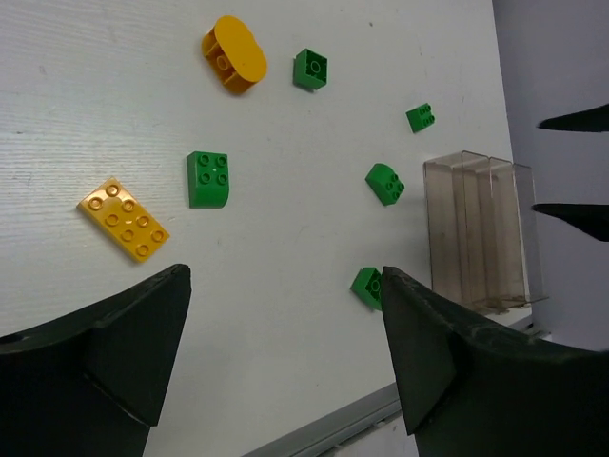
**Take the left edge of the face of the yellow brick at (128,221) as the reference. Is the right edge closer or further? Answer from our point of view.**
further

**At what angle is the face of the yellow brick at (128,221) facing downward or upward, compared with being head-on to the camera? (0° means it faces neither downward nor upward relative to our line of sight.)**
6° upward

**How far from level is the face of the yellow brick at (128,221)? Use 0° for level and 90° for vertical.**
1°

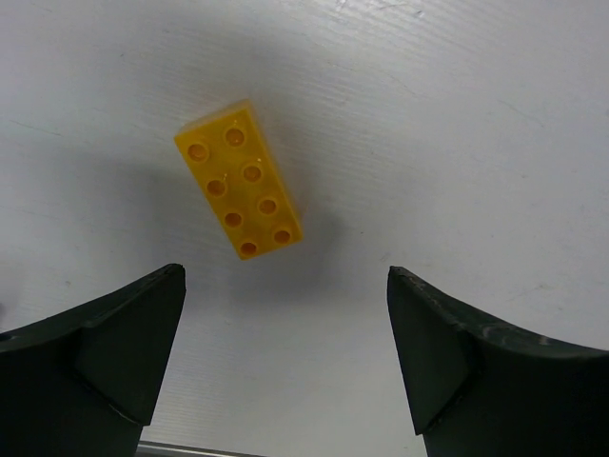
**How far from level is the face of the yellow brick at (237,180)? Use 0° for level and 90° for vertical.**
2°

